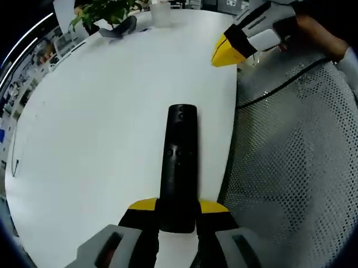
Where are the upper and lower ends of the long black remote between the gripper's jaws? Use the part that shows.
(182, 104) and (177, 232)
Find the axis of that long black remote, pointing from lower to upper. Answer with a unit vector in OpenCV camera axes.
[0.04, -0.92, 0.39]
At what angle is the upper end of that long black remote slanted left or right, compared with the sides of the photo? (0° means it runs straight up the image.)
2° right
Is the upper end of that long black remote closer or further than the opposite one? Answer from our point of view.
further
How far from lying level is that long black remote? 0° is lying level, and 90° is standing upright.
3°
